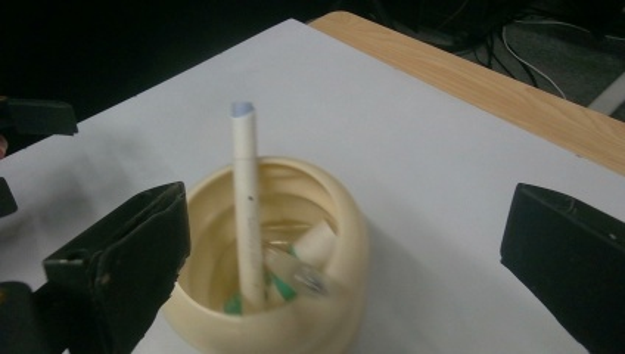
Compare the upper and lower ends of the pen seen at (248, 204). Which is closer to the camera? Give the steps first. Ends: upper (243, 102); lower (253, 311)
Axis, lower to upper (right, down, forward): (-0.01, -0.99, -0.15)
Result: the upper end
